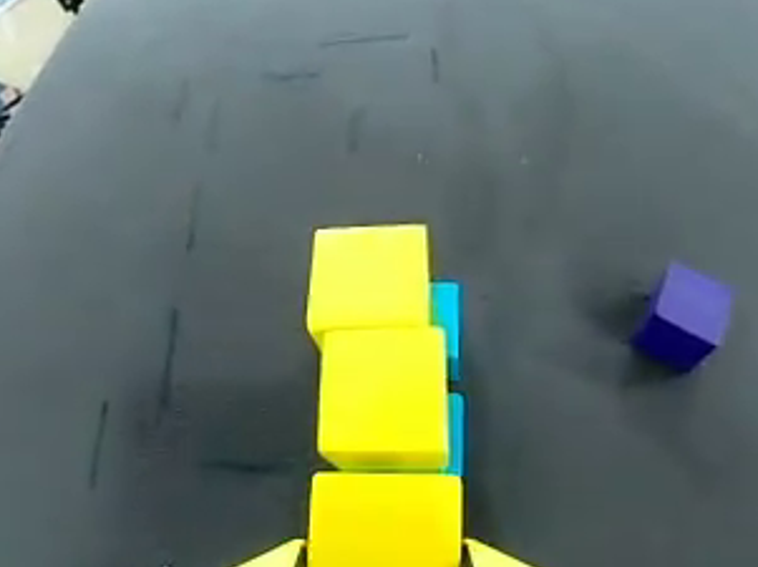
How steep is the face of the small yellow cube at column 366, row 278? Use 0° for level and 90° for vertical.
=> 1°
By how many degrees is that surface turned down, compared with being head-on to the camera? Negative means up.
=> -28
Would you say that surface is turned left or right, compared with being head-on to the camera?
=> left
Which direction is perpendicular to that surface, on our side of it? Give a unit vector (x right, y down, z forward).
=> x=-0.11, y=-0.46, z=-0.88
